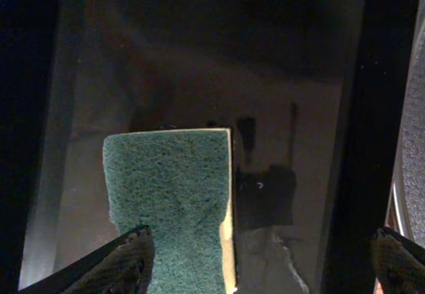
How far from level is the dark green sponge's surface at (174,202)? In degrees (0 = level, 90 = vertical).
4 degrees

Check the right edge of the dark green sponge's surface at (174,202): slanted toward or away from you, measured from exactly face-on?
Toward

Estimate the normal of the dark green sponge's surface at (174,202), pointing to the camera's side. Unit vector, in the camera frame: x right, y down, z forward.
[-0.10, -0.01, -0.99]

